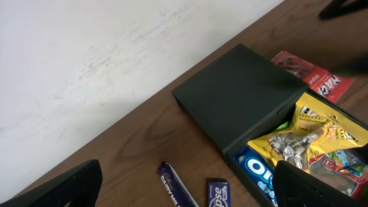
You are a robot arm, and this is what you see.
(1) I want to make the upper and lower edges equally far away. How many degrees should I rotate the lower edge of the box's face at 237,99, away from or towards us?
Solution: turn it away from us by 34 degrees
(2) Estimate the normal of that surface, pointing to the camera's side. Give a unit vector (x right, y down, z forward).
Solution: [-0.26, -0.54, -0.80]
